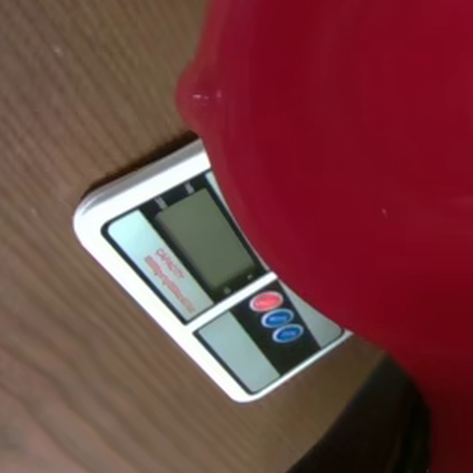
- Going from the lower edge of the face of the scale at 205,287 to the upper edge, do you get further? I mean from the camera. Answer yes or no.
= no
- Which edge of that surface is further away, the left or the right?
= the right edge
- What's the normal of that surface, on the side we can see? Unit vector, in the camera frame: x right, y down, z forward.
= (0.35, 0.60, -0.72)
